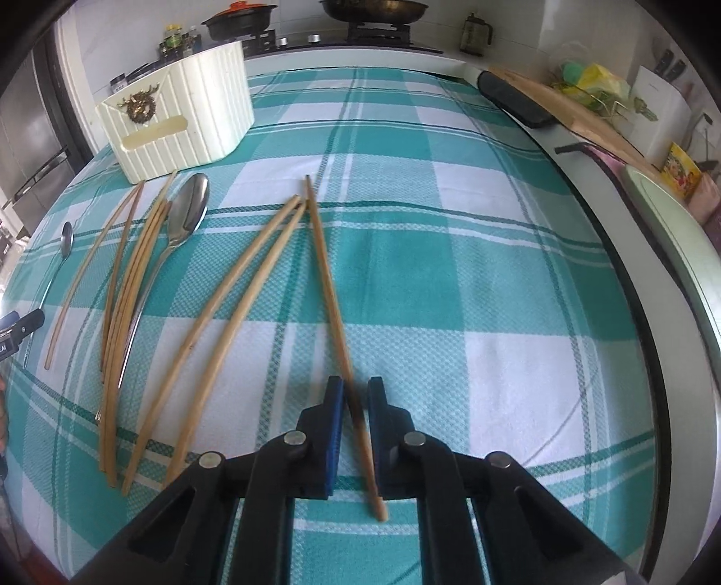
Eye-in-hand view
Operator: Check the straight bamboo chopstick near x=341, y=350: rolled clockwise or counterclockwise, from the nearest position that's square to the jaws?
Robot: Counterclockwise
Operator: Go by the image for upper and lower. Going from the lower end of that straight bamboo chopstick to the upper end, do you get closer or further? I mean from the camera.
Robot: Further
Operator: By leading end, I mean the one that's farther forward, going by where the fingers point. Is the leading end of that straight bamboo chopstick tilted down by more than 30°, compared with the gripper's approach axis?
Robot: No
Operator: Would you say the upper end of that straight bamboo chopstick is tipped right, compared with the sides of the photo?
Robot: No
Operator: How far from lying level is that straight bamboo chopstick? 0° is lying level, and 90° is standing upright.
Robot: 0°
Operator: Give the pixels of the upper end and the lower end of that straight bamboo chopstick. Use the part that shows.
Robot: x=307, y=175 and x=382, y=521
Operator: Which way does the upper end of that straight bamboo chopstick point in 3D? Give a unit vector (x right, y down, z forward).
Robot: [-0.22, -0.83, 0.52]
